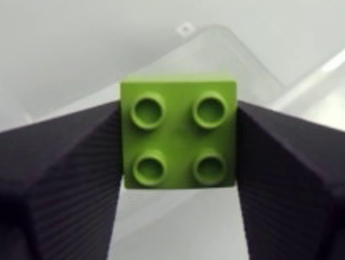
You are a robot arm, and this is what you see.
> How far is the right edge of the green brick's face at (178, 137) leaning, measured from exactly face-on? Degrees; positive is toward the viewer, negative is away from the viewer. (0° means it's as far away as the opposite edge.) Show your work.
Normal (right, down, forward): [-0.01, 0.21, -0.98]
Result: 0
